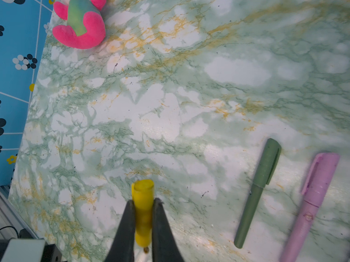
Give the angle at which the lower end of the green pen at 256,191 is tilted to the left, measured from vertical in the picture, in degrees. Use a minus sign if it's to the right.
21

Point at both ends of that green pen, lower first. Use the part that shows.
236,246 and 276,139

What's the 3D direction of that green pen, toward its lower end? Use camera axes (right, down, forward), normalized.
(-0.33, 0.94, 0.06)

